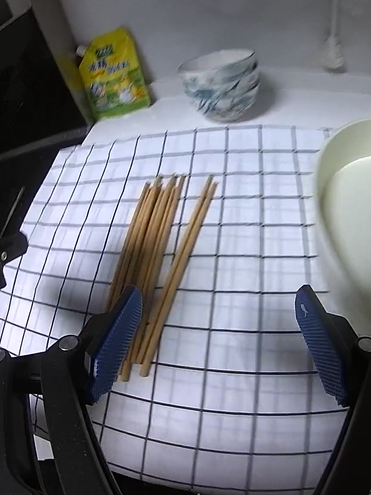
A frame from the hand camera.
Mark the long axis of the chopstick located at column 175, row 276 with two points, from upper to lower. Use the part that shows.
column 214, row 177 and column 138, row 374

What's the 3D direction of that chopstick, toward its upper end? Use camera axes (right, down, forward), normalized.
(0.34, -0.85, 0.40)

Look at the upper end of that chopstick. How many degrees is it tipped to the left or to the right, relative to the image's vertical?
21 degrees right

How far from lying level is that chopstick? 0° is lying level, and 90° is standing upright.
1 degree

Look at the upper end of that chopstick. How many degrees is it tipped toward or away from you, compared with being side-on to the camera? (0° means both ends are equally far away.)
20 degrees away

